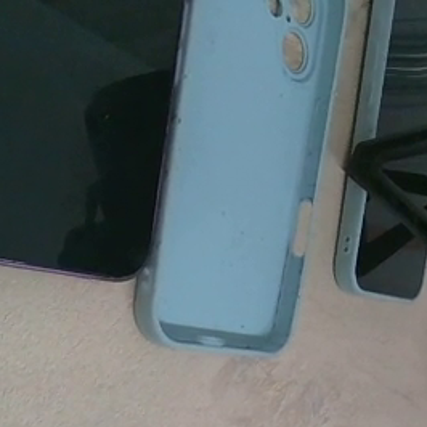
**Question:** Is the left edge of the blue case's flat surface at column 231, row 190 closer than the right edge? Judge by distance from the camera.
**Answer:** yep

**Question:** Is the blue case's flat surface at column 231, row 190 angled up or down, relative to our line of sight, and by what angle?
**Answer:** 0°

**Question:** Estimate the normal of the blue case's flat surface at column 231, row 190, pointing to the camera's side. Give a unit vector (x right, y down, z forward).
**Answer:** (0.71, 0.02, -0.70)

